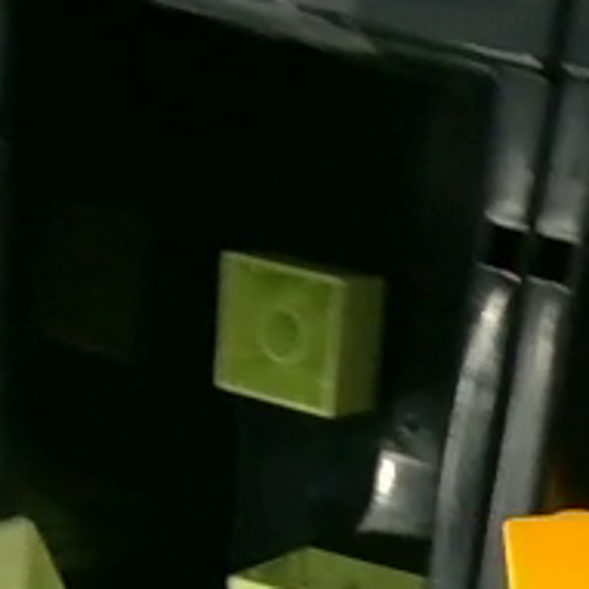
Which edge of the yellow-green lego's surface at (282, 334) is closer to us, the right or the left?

the right edge

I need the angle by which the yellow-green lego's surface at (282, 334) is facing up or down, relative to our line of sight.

down by 3 degrees

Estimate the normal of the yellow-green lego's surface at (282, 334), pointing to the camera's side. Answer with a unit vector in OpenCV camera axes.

(-0.48, 0.01, -0.87)

